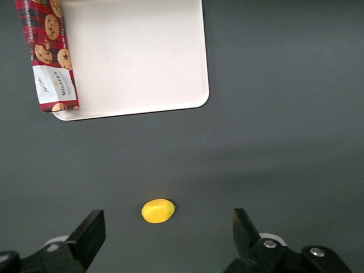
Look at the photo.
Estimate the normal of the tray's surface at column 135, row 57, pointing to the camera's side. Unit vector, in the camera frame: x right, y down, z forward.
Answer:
x=-0.01, y=0.16, z=-0.99
